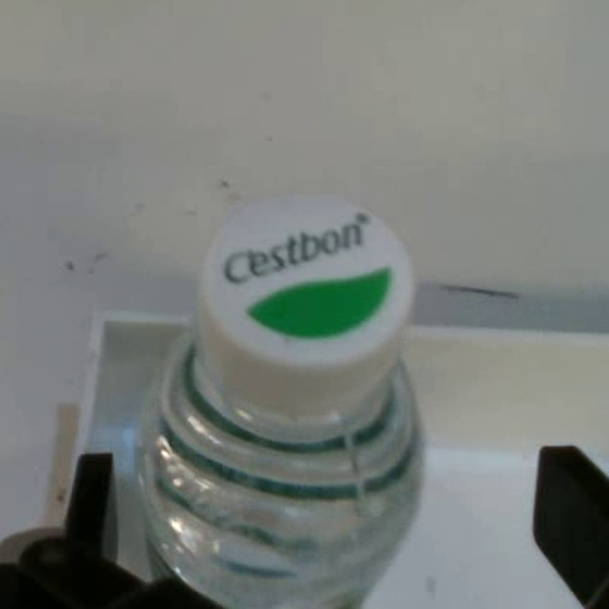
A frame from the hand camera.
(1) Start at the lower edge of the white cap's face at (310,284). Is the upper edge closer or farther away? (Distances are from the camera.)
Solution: farther away
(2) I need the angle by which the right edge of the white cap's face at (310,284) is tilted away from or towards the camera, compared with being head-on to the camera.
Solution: 6 degrees away
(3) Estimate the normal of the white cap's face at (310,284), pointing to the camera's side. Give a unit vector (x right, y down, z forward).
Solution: [0.09, -0.46, -0.88]
